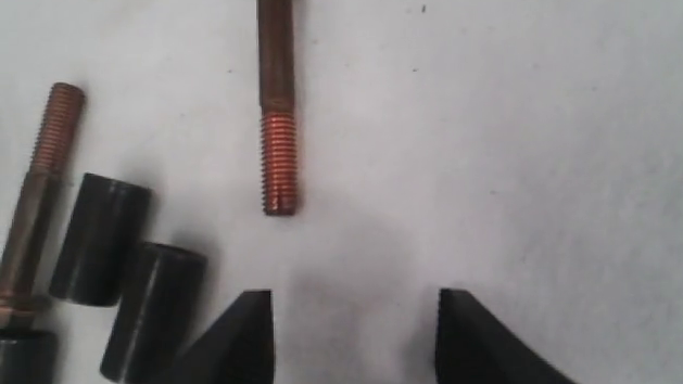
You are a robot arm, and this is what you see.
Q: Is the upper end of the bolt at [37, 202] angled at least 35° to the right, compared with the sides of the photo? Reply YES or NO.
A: NO
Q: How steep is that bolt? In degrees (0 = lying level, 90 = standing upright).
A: 5°
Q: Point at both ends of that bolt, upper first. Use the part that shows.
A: [69, 84] and [3, 327]
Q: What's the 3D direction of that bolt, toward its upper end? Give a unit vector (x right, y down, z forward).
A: x=0.16, y=-0.97, z=0.18
